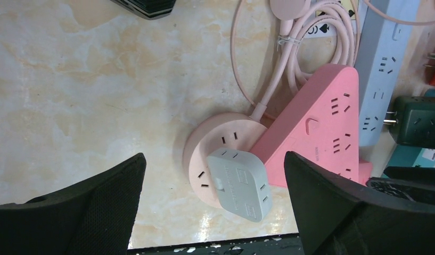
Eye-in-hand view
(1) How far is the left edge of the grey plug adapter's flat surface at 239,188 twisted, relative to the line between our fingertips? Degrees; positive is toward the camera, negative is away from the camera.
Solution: -41
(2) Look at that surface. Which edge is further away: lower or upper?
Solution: lower
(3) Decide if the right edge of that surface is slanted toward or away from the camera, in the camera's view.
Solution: toward
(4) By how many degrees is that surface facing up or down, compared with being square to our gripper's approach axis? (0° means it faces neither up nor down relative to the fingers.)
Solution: up by 16°
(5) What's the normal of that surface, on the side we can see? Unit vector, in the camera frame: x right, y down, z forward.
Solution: [-0.65, 0.42, -0.63]
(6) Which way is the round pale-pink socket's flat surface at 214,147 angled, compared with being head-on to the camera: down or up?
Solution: down
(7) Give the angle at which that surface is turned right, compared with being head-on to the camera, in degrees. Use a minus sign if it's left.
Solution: 20
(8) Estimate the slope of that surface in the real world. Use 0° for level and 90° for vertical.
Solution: 1°
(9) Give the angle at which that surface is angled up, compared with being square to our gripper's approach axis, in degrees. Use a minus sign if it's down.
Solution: 32
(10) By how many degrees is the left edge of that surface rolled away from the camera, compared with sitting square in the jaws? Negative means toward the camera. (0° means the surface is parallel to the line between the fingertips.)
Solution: -19
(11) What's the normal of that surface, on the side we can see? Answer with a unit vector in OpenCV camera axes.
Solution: [0.33, 0.29, -0.90]
